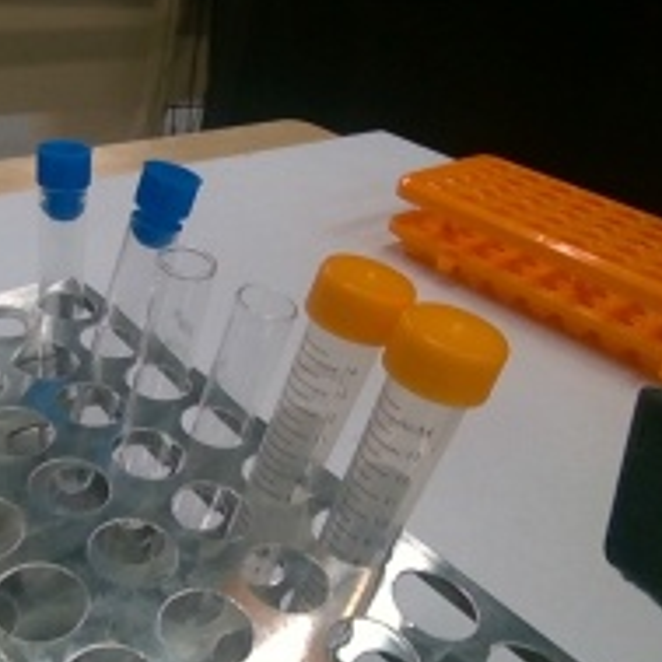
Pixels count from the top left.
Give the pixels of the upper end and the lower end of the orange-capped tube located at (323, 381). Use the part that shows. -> (376, 260) and (272, 497)
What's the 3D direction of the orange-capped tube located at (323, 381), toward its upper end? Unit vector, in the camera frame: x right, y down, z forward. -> [0.33, -0.81, -0.48]
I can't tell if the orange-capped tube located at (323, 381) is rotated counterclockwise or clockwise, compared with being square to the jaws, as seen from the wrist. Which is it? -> clockwise
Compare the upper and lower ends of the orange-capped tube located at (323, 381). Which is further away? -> the lower end
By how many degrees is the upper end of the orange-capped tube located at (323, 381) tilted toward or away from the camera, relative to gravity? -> 1° toward the camera
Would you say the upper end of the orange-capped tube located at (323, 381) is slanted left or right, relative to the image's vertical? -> right
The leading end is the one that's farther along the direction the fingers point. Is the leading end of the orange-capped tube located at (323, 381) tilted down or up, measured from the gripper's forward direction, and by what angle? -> 69° down
